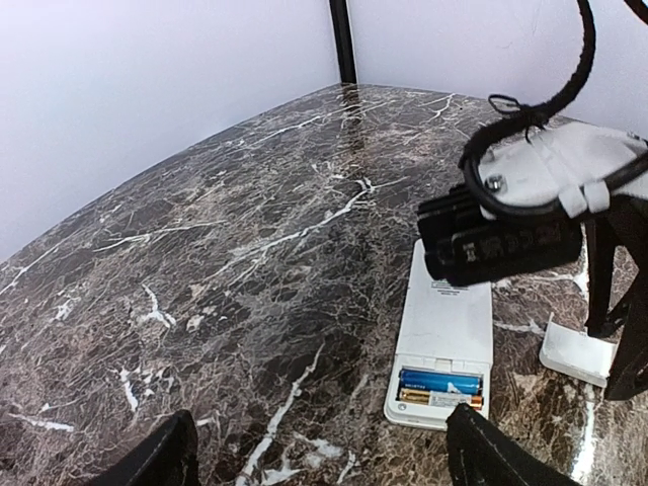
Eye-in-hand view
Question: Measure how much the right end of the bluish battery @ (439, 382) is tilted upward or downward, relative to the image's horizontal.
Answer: 5 degrees down.

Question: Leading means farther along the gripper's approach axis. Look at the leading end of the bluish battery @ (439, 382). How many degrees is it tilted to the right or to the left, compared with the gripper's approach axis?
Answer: 71 degrees left.

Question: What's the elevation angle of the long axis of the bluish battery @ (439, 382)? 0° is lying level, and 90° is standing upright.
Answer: 1 degree.

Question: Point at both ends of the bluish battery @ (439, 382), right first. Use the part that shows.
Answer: (479, 385) and (399, 378)

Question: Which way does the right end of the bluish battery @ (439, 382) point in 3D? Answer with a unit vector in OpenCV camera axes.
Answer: (0.95, 0.06, -0.32)

